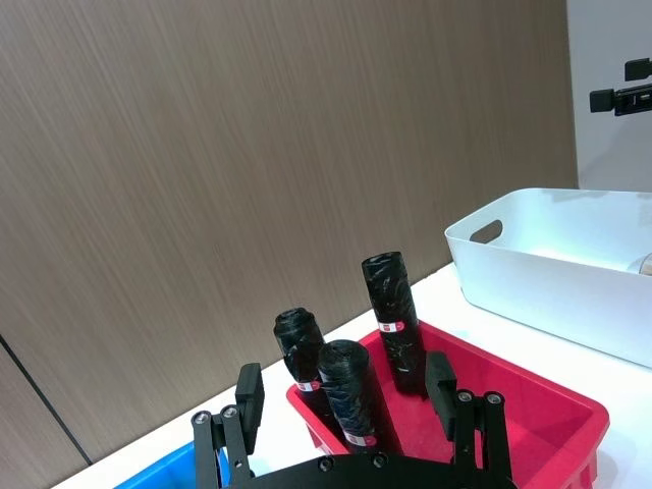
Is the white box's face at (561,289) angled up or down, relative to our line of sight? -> Down
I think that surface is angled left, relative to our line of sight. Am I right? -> Yes
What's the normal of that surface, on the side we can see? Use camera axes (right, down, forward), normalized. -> [-0.80, 0.49, -0.36]
